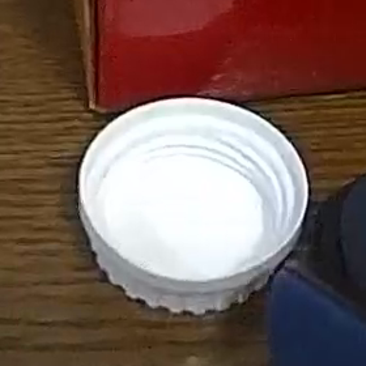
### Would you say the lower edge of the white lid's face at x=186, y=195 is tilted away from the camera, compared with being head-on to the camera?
no

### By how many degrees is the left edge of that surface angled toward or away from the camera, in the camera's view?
4 degrees toward the camera

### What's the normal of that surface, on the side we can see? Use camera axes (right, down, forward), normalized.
[0.05, -0.54, -0.84]

